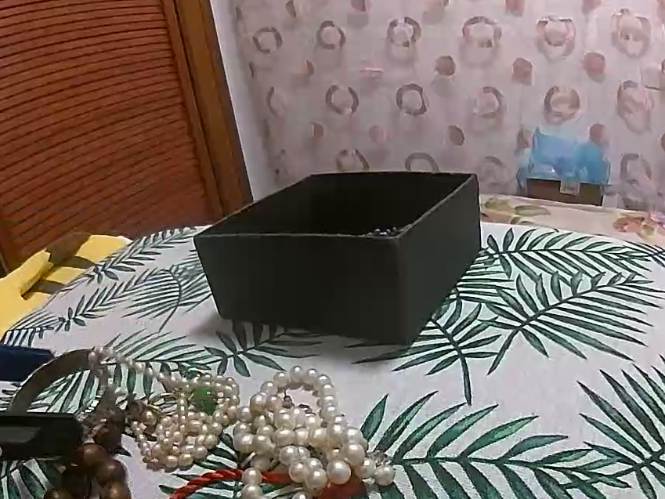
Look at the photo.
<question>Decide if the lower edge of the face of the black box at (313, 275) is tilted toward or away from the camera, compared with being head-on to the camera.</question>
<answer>away from the camera</answer>
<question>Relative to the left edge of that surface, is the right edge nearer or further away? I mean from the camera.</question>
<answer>nearer</answer>
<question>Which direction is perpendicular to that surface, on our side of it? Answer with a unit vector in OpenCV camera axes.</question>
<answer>[-0.50, 0.41, -0.77]</answer>
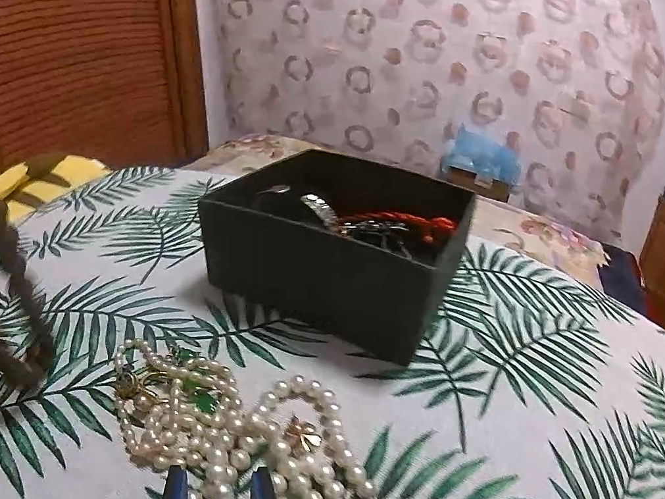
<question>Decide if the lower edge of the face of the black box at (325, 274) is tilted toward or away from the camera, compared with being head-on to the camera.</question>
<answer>away from the camera</answer>
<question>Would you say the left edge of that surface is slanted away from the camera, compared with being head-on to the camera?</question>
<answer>yes</answer>
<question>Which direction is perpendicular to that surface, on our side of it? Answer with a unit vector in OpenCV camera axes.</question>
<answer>[-0.45, 0.41, -0.79]</answer>
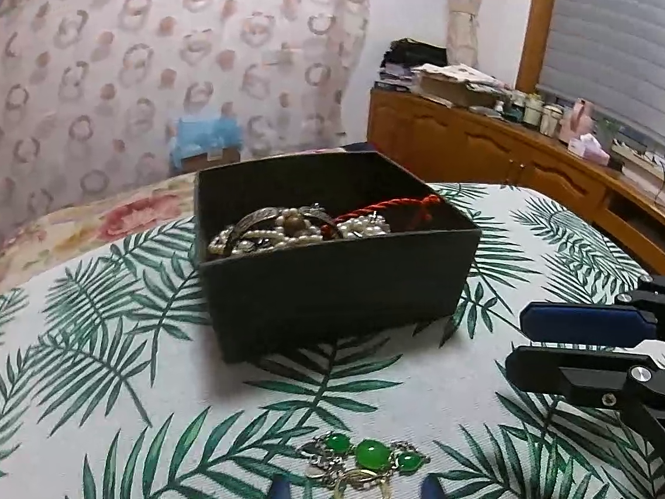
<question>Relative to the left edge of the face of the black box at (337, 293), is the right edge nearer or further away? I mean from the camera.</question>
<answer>further away</answer>
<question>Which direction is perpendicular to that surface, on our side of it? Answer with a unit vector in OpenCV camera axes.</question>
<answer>[0.31, 0.52, -0.79]</answer>
